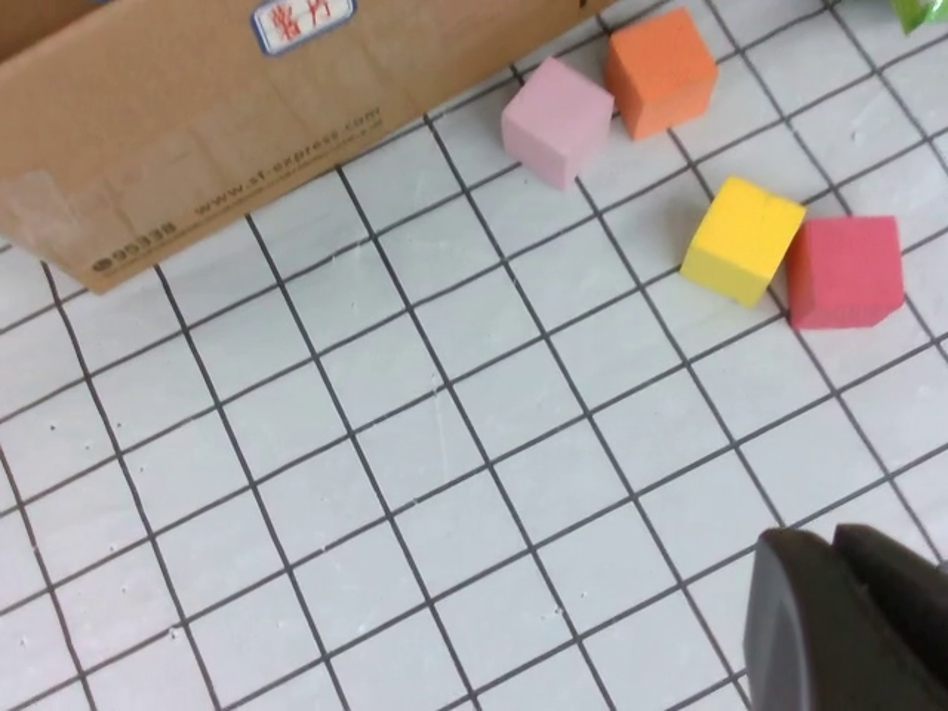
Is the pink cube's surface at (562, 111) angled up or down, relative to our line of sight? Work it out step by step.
Normal (right, down, forward): (-0.08, -0.23, -0.97)
Result: up
